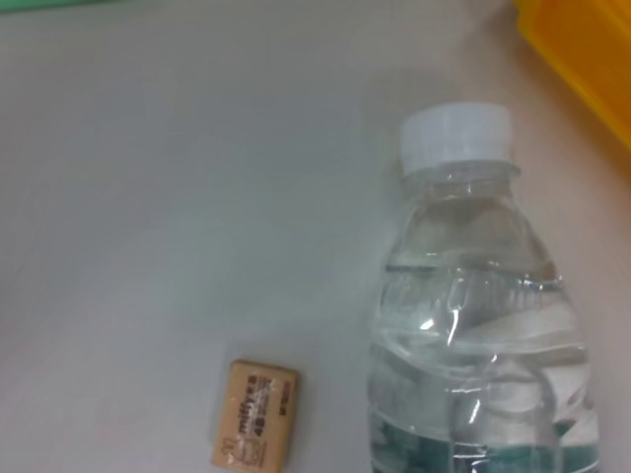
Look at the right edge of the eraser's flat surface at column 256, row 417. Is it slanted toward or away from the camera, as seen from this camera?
Toward

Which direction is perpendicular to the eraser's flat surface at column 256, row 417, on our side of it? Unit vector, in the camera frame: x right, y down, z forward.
(-0.10, -0.15, -0.98)

